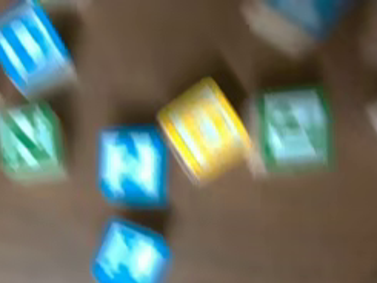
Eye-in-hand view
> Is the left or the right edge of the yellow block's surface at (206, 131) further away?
right
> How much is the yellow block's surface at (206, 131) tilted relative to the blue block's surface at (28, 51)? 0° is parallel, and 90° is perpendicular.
1 deg
